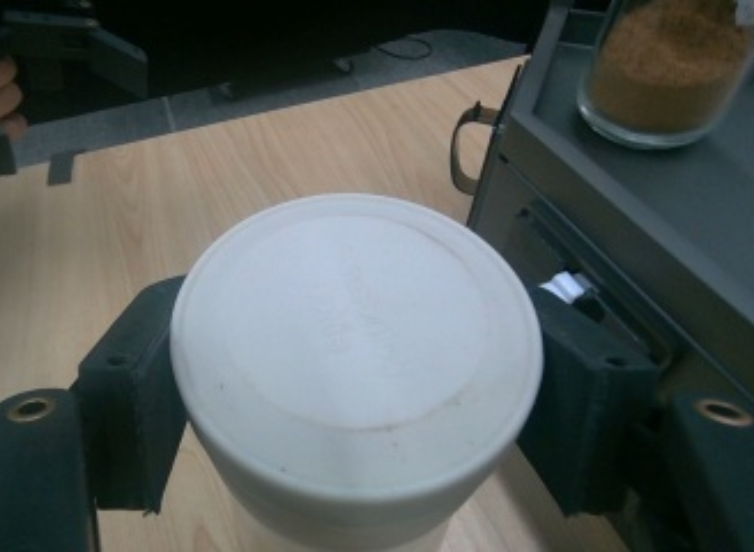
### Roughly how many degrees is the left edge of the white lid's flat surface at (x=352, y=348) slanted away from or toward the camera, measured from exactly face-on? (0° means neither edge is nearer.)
toward the camera by 5 degrees

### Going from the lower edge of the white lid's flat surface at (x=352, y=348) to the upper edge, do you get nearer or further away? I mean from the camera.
further away

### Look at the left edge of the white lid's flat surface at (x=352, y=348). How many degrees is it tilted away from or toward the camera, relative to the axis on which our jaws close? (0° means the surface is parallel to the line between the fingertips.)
away from the camera by 2 degrees

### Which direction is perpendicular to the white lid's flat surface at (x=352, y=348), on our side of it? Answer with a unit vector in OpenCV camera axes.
x=0.10, y=-0.64, z=-0.76

